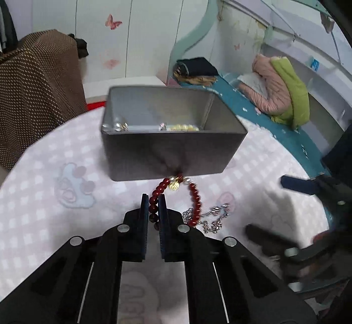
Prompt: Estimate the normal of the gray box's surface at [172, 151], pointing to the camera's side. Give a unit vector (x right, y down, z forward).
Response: x=0.23, y=0.78, z=-0.59

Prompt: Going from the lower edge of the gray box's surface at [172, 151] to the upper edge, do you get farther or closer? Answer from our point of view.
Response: closer

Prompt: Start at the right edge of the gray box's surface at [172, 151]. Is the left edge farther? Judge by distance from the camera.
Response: no

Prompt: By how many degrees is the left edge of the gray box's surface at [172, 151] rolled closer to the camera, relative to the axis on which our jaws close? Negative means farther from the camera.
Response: 8

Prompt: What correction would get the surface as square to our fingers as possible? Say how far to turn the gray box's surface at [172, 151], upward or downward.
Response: turn it up by 36°

